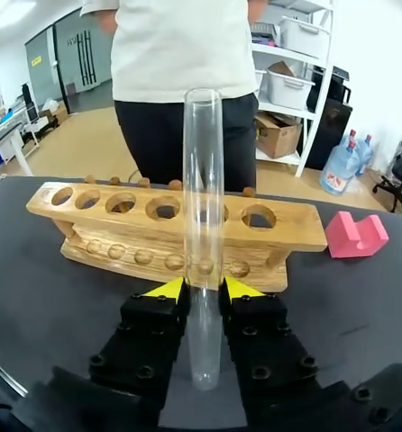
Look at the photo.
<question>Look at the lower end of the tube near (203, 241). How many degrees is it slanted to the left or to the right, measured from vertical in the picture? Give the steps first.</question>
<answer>Ends: lower (207, 390); upper (202, 89)
Result: to the right by 1°</answer>
